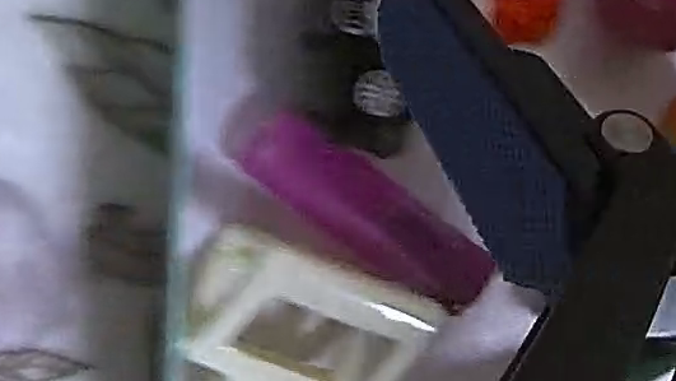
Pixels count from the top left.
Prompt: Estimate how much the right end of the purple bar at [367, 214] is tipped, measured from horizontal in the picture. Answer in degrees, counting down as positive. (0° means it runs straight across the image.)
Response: 36

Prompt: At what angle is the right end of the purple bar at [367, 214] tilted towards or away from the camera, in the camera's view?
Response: 28 degrees away from the camera

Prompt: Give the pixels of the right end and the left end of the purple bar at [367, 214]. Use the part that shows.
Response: [480, 292] and [256, 130]

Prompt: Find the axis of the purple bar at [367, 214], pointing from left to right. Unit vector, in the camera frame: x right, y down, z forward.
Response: (0.71, 0.57, 0.41)

